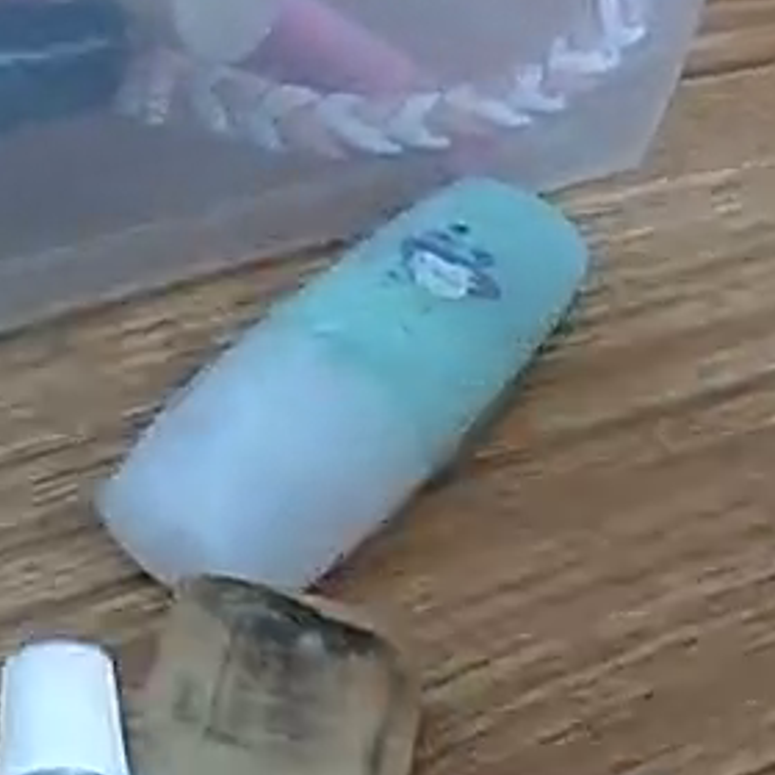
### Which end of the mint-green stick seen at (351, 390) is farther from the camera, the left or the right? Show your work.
Ends: right (558, 204); left (145, 578)
Axis, left to right (right, down, forward): [0.55, -0.51, 0.66]
Result: Right

